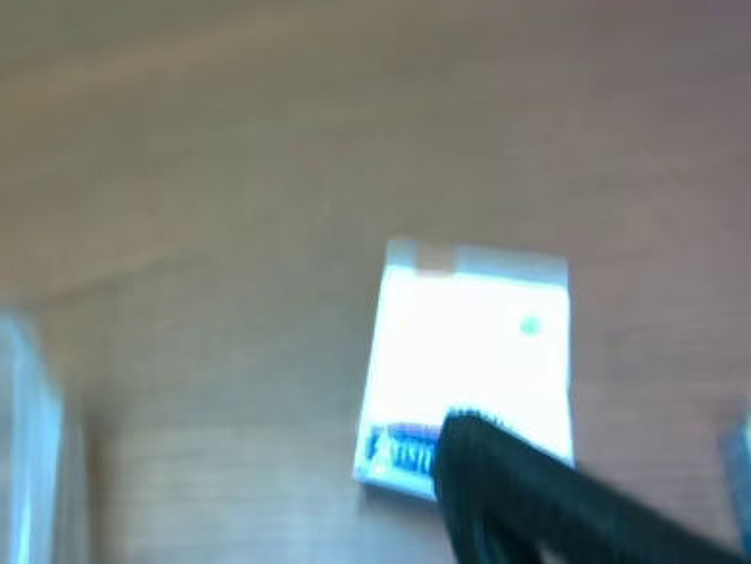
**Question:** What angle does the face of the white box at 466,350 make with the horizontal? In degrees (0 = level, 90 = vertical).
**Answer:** 2 degrees

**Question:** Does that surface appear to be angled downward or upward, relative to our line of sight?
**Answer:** upward

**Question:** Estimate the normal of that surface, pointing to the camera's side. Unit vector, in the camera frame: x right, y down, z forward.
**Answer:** [0.02, -0.54, -0.84]

